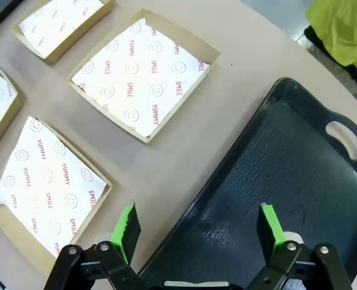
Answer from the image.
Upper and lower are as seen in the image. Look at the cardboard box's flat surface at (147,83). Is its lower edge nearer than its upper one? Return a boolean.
True
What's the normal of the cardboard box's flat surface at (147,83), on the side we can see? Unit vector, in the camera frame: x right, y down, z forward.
[0.05, -0.17, -0.98]
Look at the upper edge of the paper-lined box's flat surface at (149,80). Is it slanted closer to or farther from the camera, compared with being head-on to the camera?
Farther
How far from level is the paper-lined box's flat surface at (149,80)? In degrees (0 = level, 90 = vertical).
1 deg
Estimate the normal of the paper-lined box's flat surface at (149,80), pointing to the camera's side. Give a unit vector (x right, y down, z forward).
[0.05, -0.17, -0.98]
